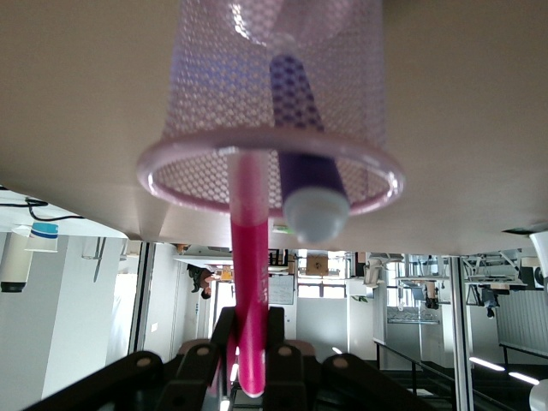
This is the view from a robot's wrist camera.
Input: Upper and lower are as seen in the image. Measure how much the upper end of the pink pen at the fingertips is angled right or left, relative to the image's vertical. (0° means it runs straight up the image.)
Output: 0°
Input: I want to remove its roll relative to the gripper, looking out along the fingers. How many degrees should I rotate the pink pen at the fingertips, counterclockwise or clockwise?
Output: Turn it counterclockwise by 2°
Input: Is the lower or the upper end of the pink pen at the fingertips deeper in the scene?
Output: The lower end
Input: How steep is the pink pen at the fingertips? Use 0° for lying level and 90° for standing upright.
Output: 57°
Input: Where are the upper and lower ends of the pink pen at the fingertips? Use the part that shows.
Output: [250, 151] and [249, 397]
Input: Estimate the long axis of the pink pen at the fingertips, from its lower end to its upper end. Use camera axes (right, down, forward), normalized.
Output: x=0.03, y=-0.94, z=-0.33
